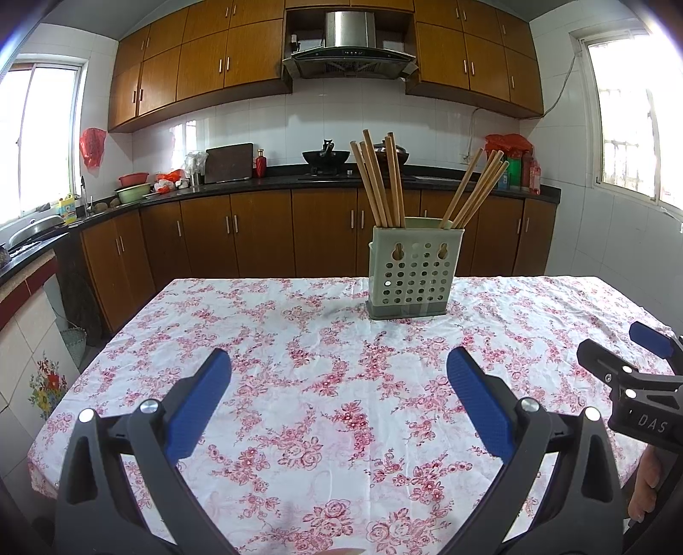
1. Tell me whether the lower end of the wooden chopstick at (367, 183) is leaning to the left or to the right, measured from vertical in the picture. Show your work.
Ends: lower (379, 226); upper (353, 140)
Result: Right
